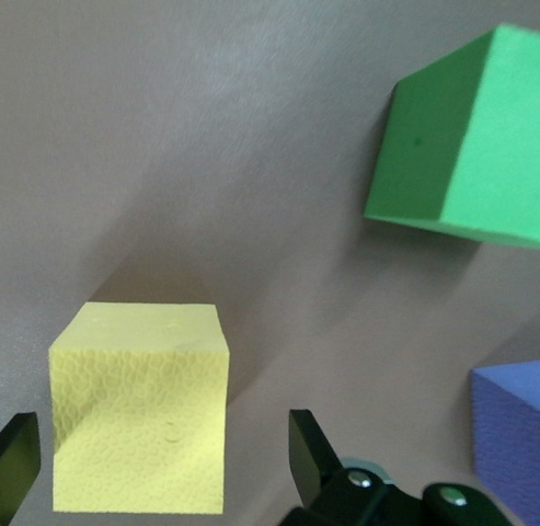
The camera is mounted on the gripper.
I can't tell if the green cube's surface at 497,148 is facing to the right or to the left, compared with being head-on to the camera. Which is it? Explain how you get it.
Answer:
Normal (right, down, forward): [0.18, 0.15, -0.97]
Result: To the right.
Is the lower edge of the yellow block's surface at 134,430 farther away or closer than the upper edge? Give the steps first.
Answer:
Normal (right, down, forward): [0.21, 0.16, -0.97]
Result: Farther away.
